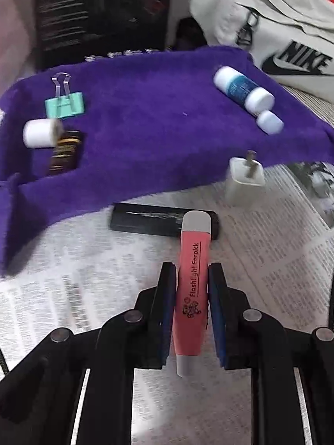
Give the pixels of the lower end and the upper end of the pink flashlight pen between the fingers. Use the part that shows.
x=186, y=376 and x=196, y=210

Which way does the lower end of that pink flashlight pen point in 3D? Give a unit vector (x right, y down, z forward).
(-0.10, 0.89, -0.44)

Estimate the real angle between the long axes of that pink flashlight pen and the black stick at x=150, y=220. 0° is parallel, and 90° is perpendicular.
90 deg.

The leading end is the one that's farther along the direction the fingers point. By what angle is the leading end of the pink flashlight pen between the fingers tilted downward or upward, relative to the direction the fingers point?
45 deg up.

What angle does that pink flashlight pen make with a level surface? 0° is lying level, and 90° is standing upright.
5 deg.

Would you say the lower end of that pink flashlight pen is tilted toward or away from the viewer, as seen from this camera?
Toward.

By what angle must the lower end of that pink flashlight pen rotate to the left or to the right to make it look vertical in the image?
Turn it 3 deg right.

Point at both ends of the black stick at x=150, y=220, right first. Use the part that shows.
x=192, y=225 and x=109, y=215

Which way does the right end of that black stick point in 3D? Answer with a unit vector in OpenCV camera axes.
(0.99, 0.11, -0.02)

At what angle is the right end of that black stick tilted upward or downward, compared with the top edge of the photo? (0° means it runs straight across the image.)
7 deg down.

